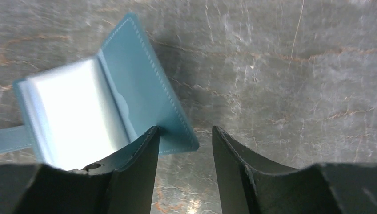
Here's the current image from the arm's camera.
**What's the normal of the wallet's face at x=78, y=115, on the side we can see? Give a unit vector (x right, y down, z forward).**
x=0.14, y=-0.01, z=-0.99

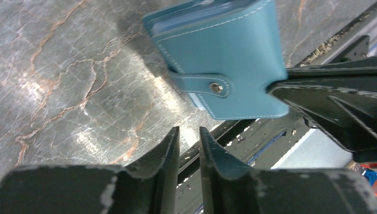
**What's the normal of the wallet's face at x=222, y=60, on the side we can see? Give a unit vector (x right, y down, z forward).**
x=-0.22, y=0.84, z=-0.50

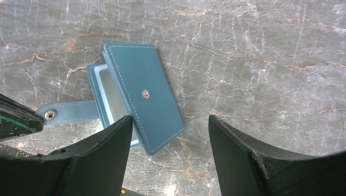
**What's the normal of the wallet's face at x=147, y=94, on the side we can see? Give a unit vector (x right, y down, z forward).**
x=0.79, y=-0.30, z=-0.53

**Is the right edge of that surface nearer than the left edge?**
no

